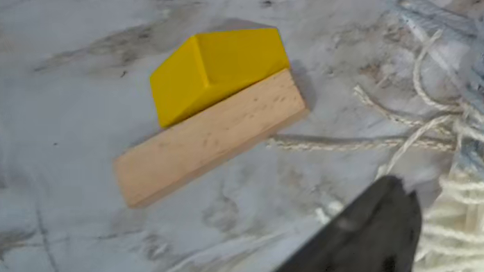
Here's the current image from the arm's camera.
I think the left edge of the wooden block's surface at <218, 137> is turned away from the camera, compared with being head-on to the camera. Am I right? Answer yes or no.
Yes.

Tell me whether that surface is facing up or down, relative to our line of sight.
Up.

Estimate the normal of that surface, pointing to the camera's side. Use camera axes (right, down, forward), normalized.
(-0.20, -0.19, -0.96)

